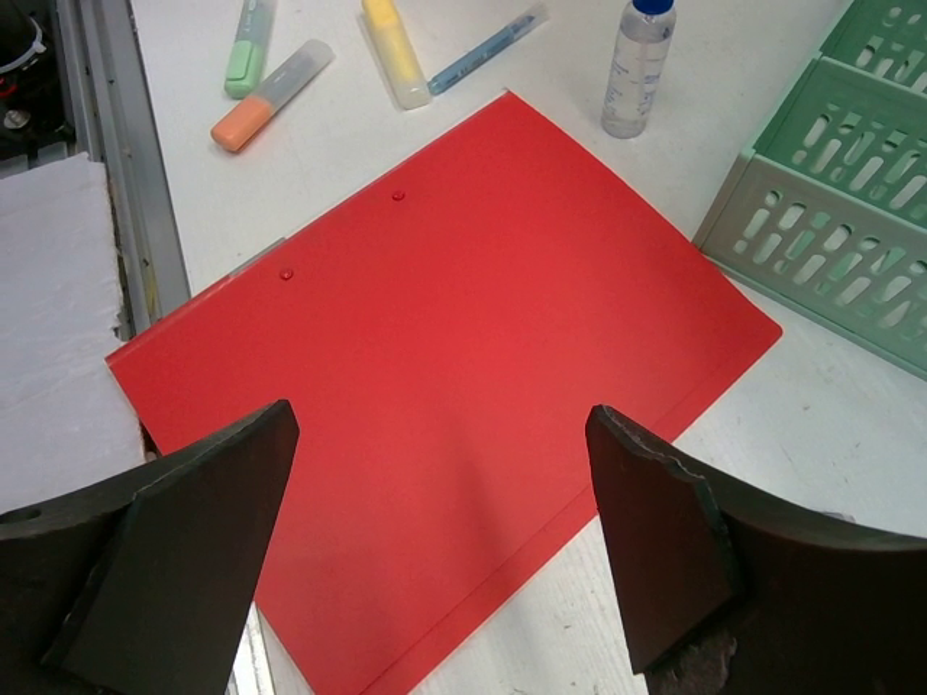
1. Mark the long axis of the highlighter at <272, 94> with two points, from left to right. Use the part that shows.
<219, 144> and <326, 44>
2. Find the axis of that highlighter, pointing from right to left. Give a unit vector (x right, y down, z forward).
x=-0.43, y=0.76, z=-0.48
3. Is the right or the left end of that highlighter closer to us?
left
